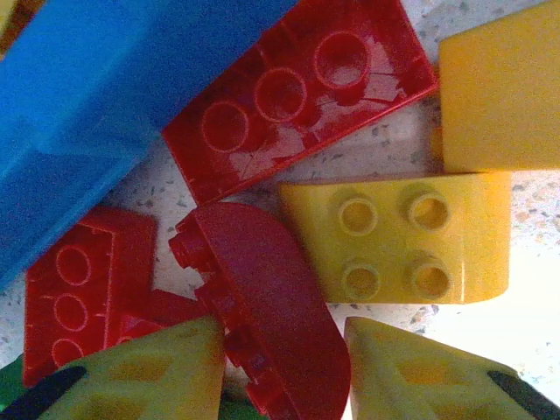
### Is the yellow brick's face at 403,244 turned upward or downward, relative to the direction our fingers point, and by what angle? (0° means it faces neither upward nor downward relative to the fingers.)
up by 16°

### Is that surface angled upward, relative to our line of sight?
no

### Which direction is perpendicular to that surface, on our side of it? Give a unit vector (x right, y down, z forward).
(-0.24, 0.19, -0.95)

